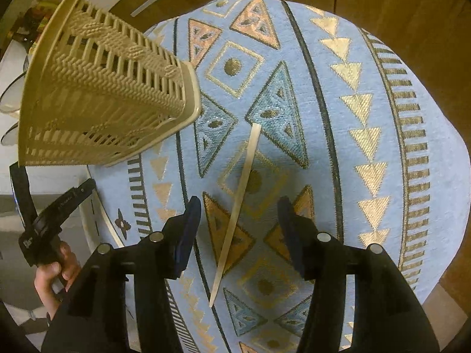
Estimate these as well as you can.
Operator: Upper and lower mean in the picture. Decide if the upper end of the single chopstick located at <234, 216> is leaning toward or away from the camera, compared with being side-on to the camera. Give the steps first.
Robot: Ends: upper <257, 123>; lower <209, 307>
Axis, lower to upper (right, down, forward): [0.23, -0.96, -0.17]
Result: toward the camera
